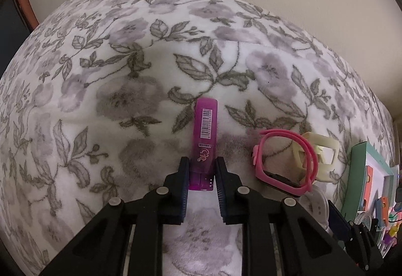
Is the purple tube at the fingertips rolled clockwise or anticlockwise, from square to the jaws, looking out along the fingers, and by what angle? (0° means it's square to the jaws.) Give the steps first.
Ends: upper [206, 97]; lower [201, 190]
Axis, lower to upper (right, down, forward): (0.05, -0.97, 0.25)
Fingers: (-0.01, -0.36, 0.93)
Result: 4 degrees clockwise
